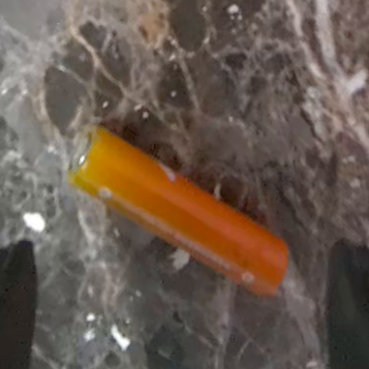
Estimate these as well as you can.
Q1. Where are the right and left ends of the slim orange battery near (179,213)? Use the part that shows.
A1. (283,277) and (81,152)

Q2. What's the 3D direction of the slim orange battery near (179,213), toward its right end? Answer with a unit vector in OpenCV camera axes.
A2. x=0.80, y=0.44, z=0.39

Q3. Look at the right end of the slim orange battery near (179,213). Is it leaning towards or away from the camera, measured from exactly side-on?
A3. away

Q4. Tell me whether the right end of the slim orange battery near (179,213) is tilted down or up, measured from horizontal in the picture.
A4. down

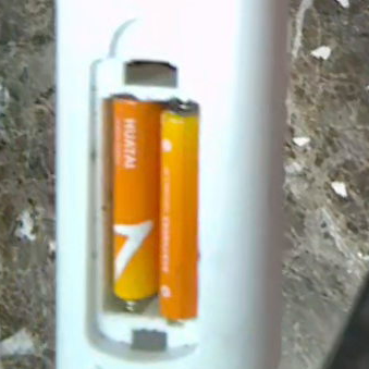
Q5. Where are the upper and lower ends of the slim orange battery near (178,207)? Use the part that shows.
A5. (179,101) and (178,322)

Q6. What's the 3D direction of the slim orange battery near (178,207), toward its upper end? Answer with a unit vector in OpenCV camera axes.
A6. x=-0.06, y=-0.93, z=-0.36

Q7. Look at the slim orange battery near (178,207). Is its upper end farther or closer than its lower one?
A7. closer

